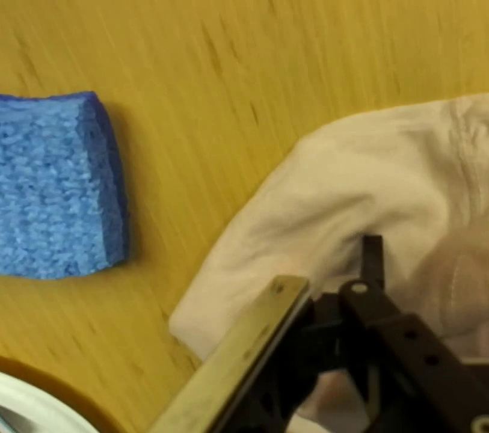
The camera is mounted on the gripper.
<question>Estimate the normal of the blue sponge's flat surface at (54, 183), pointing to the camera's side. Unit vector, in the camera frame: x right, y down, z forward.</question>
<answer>x=-0.23, y=0.43, z=-0.87</answer>
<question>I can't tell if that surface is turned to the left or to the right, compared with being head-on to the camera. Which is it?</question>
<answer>Left</answer>
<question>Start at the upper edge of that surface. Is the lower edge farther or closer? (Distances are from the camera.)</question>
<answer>Farther</answer>
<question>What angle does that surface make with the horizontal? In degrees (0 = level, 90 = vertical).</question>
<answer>2°</answer>
